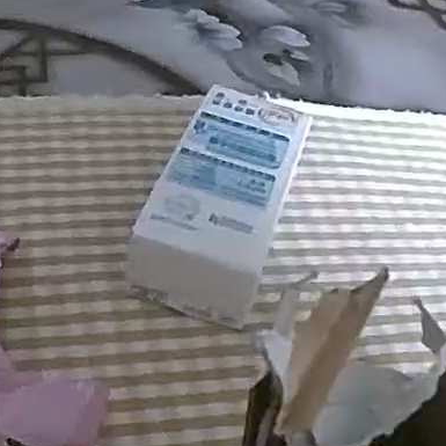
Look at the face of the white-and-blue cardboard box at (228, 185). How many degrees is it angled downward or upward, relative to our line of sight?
48 degrees upward
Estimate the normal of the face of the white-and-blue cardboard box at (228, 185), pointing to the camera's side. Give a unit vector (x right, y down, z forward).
[0.17, -0.70, -0.69]
